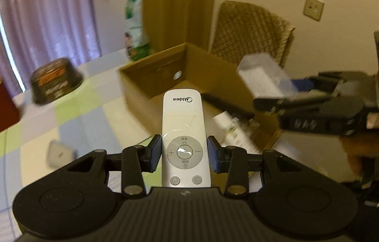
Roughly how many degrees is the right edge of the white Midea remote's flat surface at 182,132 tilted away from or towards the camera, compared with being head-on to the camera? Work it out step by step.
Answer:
Normal (right, down, forward): (0.00, -0.52, -0.86)
Result: 2° towards
